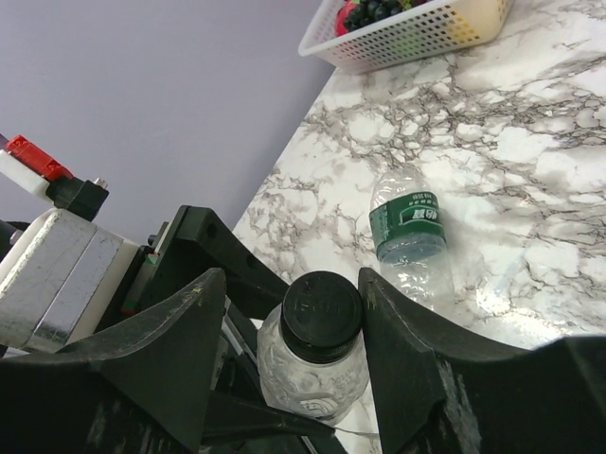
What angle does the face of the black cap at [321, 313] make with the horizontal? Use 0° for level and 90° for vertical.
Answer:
46°
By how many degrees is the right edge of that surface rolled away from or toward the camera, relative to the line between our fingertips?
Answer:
3° away
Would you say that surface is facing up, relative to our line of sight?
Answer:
Yes
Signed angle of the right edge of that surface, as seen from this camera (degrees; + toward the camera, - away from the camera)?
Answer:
-5
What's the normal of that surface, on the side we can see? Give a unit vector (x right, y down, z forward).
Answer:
[0.03, -0.49, -0.87]
